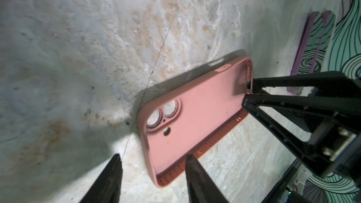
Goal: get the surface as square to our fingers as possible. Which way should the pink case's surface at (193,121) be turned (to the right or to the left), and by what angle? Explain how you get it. Normal (right, down, forward): x=0.67, y=0.30, z=-0.67
Fingers: x=-0.17, y=-0.57, z=0.80
Result: Turn it 32° to the left.
